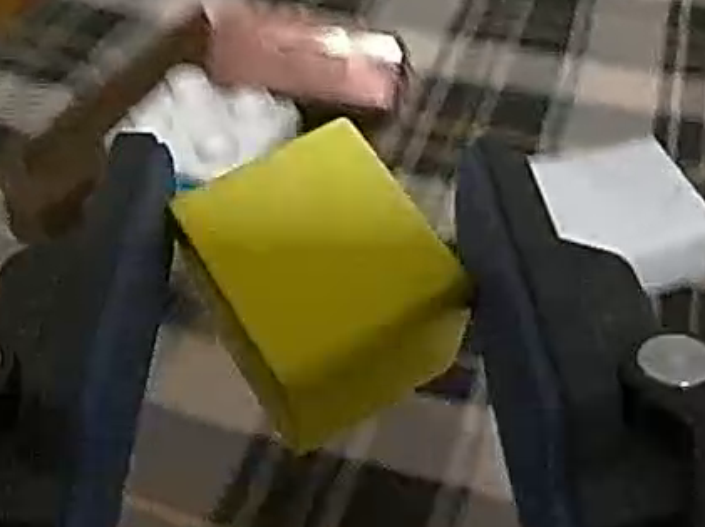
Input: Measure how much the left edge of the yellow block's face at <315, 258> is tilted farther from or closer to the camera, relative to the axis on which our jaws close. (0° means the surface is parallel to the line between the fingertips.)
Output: closer by 4 deg
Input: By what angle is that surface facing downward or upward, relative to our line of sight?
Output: up by 22 deg
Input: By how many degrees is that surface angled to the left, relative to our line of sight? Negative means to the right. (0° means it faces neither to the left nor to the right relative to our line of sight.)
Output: -5
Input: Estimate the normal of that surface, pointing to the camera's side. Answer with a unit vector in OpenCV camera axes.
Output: x=0.10, y=-0.37, z=-0.93
